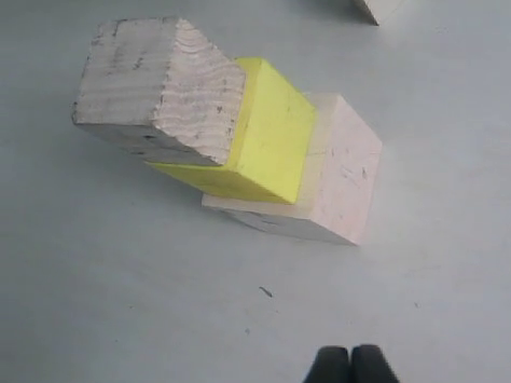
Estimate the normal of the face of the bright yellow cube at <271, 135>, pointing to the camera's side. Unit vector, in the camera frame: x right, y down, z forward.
x=0.80, y=0.08, z=-0.59
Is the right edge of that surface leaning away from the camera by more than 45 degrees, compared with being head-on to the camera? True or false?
true
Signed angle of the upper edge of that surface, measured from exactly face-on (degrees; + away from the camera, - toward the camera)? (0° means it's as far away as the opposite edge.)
-3
